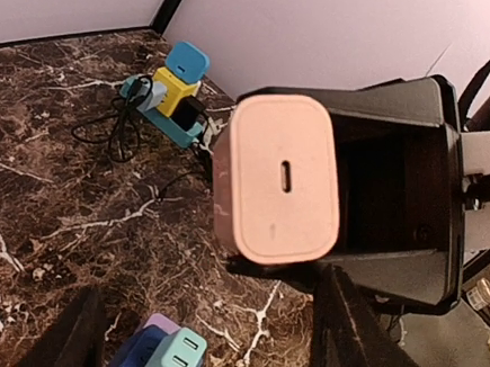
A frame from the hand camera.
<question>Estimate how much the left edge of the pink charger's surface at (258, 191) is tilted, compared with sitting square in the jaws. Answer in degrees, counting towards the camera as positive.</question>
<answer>0</answer>
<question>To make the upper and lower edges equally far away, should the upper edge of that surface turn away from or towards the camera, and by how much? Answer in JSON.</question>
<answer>{"turn": "towards", "degrees": 4}</answer>
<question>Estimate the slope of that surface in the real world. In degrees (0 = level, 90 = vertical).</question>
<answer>46°.</answer>
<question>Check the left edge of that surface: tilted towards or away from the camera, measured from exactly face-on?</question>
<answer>Towards.</answer>
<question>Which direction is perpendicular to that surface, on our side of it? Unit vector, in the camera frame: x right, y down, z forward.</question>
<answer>[0.15, -0.09, -0.98]</answer>
